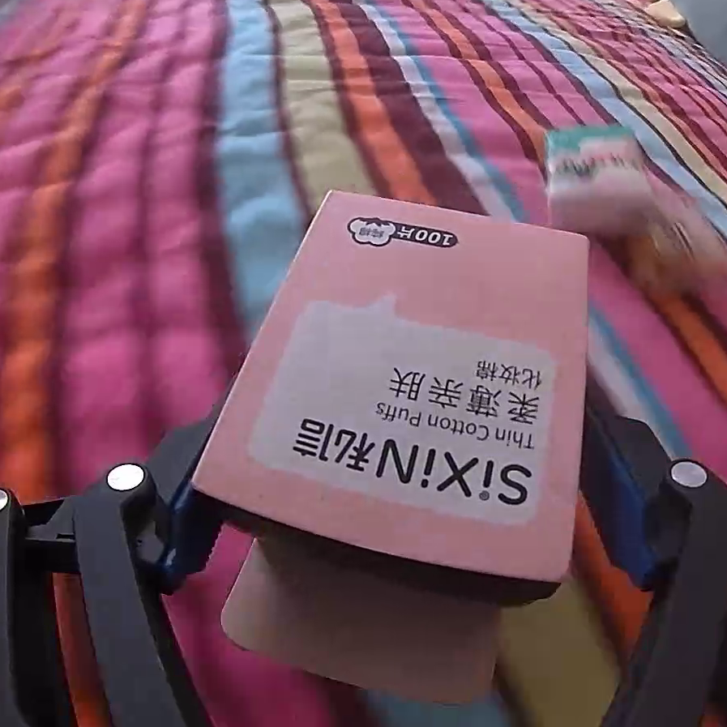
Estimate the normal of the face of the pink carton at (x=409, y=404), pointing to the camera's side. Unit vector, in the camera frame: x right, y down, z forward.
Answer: [-0.10, -0.44, -0.89]
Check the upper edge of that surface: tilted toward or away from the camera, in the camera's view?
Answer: Away.
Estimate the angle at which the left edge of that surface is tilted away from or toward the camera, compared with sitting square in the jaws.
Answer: Away by 2 degrees.
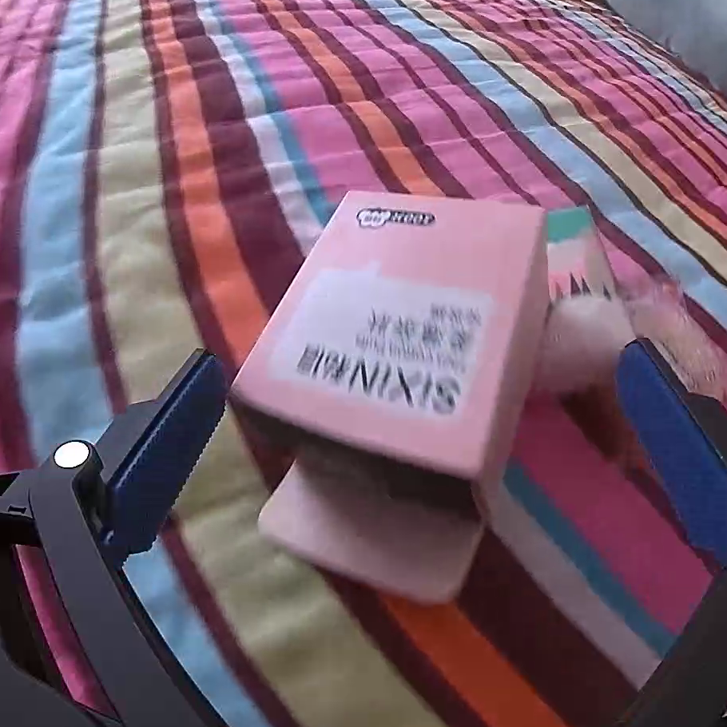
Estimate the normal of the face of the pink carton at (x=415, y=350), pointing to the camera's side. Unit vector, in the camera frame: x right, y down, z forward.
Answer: [-0.27, -0.39, -0.88]
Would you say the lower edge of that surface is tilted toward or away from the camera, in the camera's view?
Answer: Toward.
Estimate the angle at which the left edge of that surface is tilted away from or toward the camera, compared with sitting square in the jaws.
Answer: Away by 11 degrees.
